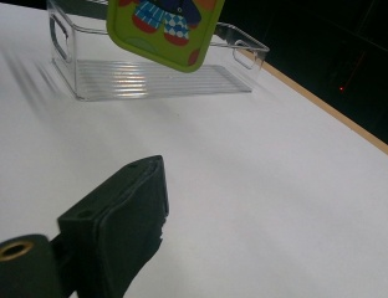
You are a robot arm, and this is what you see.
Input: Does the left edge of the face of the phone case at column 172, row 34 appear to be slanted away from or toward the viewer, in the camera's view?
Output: away
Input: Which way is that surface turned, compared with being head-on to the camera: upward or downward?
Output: down
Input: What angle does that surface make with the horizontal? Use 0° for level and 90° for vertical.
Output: 86°
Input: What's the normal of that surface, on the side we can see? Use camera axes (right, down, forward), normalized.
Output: x=-0.16, y=0.63, z=-0.76
